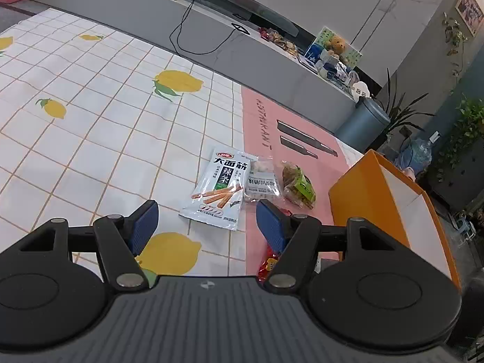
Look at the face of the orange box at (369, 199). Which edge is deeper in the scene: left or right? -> the left edge
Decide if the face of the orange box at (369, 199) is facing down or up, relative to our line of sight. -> up
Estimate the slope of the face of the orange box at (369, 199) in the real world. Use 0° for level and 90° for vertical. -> 89°
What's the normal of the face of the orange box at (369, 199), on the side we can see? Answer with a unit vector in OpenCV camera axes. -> [-0.85, -0.42, -0.32]
